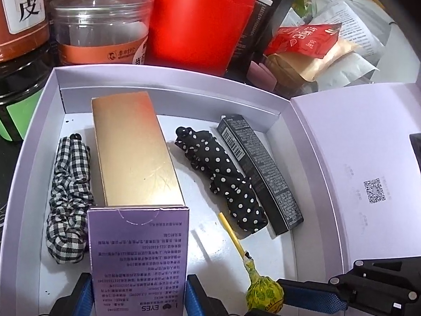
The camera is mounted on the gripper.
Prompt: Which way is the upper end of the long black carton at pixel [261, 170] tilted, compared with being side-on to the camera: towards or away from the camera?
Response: Away

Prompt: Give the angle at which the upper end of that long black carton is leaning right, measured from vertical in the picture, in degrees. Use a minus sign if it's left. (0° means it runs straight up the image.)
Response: -30

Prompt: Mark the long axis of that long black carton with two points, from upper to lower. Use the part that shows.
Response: [225, 115] and [290, 230]

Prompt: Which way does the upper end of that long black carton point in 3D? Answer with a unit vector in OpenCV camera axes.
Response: [-0.47, -0.81, 0.34]

